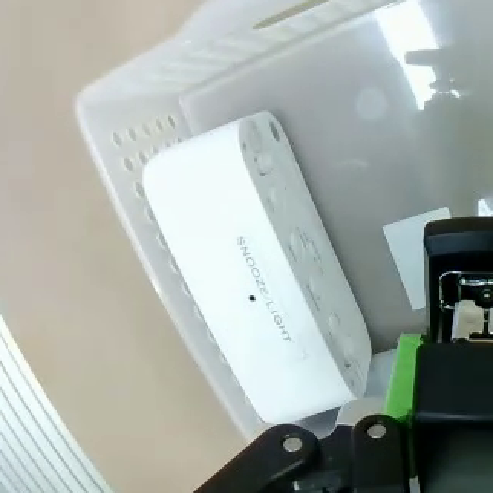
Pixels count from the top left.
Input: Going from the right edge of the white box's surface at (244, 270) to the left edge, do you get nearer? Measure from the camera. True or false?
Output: false
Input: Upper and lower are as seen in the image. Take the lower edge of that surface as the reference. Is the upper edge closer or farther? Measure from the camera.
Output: closer
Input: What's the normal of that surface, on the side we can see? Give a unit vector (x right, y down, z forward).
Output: (-0.33, 0.31, -0.89)
